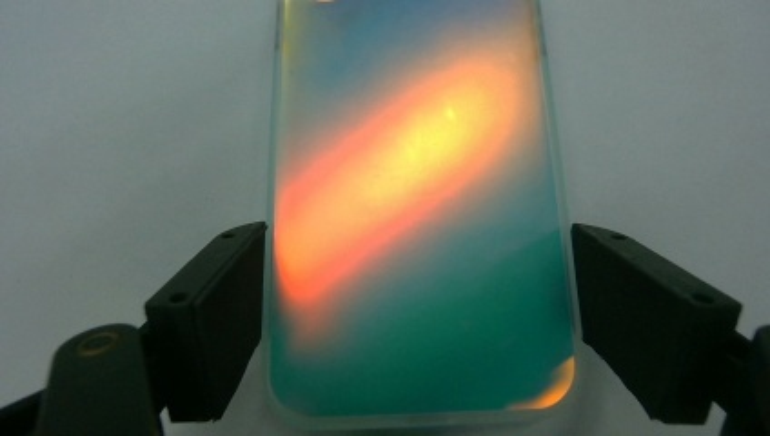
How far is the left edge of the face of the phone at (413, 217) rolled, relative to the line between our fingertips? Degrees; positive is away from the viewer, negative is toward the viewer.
1
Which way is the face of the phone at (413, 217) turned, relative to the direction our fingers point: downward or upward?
up
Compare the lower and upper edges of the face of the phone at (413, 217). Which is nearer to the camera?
the lower edge
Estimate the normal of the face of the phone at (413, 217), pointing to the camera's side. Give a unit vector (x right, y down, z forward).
x=-0.01, y=-0.20, z=-0.98
